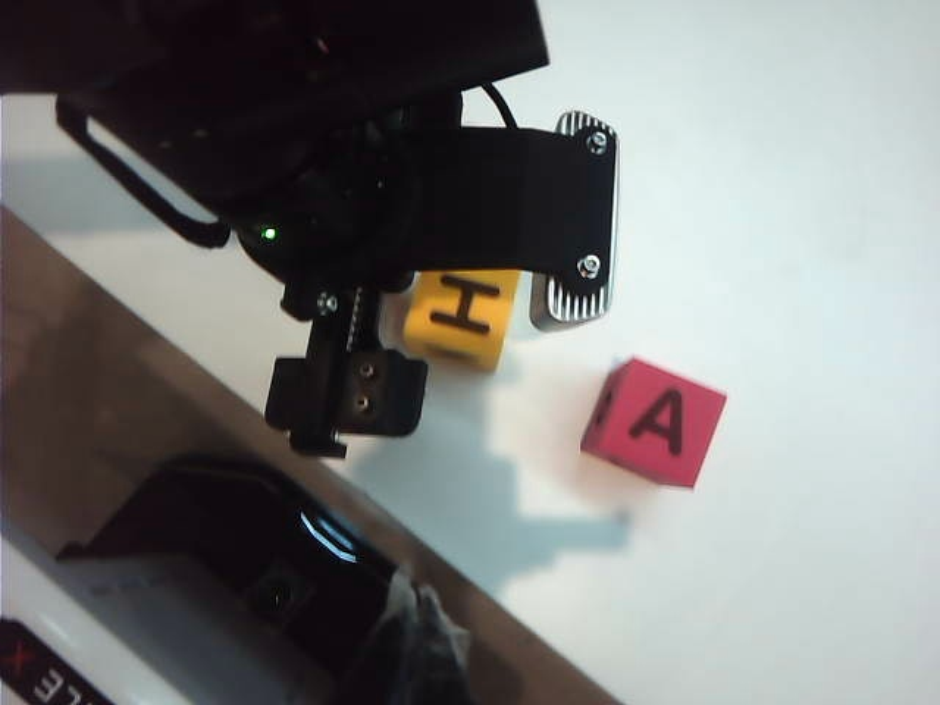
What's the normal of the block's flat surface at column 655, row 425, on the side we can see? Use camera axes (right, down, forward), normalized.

(0.01, -0.17, -0.99)

